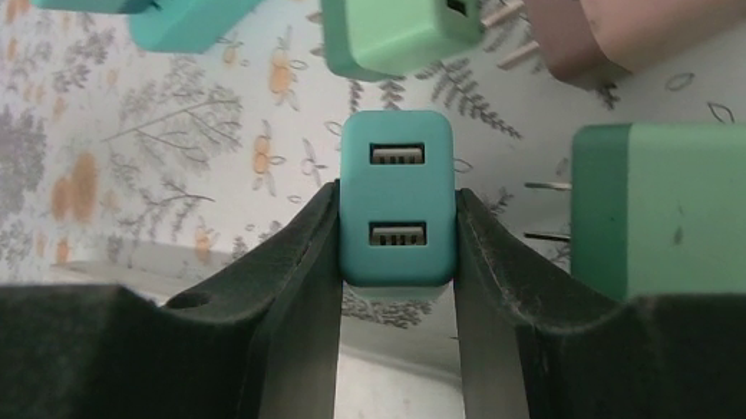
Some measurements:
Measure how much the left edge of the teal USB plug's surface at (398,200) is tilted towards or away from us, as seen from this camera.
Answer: Away from us by 1 deg
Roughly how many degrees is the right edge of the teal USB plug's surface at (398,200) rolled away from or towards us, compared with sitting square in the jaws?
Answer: 0 deg
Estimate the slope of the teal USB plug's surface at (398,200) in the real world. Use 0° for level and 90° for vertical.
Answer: 41 deg
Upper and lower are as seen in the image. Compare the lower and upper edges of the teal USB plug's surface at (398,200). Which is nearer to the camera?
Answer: The lower edge
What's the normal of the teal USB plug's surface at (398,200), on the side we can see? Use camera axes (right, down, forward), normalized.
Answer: x=-0.07, y=-0.14, z=-0.99
